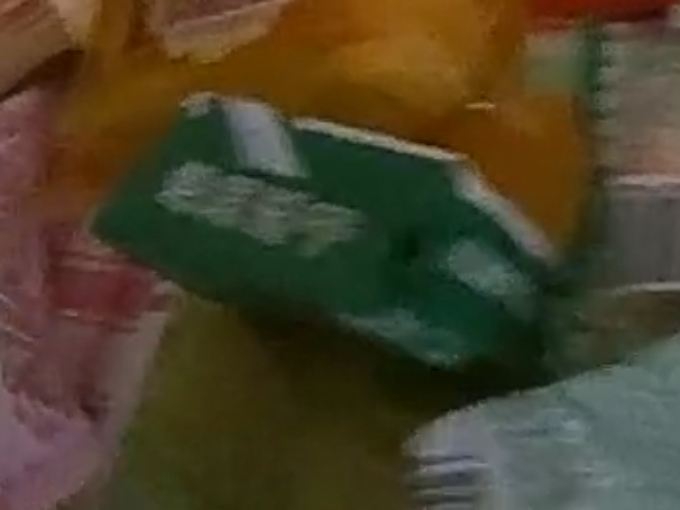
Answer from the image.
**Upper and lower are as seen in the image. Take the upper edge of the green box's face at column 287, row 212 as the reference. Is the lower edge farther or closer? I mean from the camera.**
closer

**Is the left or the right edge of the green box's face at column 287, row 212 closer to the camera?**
right

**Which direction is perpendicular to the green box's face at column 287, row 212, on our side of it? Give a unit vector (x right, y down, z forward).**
(-0.56, -0.35, -0.75)

